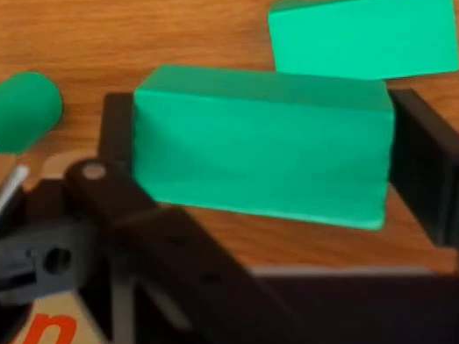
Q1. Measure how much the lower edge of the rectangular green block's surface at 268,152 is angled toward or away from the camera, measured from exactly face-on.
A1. Away by 21 degrees.

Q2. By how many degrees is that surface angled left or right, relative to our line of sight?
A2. Left by 5 degrees.

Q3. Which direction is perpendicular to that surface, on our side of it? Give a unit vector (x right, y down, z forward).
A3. (-0.13, 0.39, -0.91)

